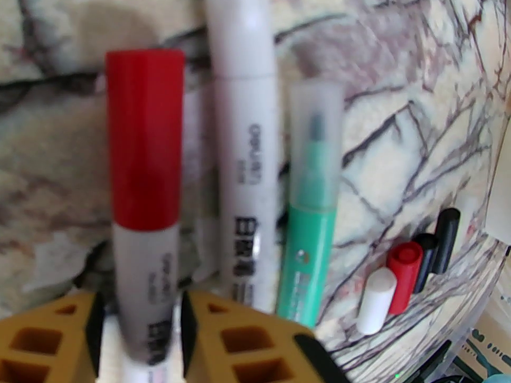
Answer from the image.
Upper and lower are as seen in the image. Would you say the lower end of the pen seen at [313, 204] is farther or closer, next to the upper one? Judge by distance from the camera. Farther.
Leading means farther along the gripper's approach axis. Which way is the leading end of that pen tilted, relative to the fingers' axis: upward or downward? Up.
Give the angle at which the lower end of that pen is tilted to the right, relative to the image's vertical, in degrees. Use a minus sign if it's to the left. -5
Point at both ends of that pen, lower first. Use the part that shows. [295, 325] and [316, 79]
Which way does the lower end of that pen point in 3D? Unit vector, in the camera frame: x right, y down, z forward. x=0.00, y=0.94, z=0.34
